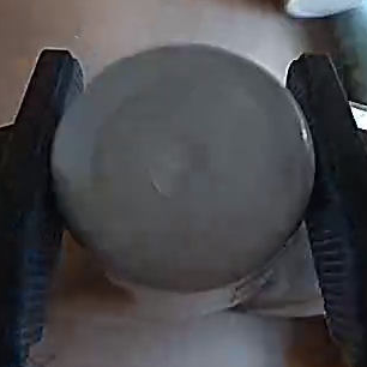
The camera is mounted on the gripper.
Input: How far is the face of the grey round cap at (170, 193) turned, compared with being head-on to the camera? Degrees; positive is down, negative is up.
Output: 2
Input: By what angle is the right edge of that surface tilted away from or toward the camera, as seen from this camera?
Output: 0°
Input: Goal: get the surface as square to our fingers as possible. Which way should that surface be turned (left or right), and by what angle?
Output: turn it 1° right
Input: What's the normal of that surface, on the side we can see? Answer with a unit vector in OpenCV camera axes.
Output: (0.01, 0.03, -1.00)
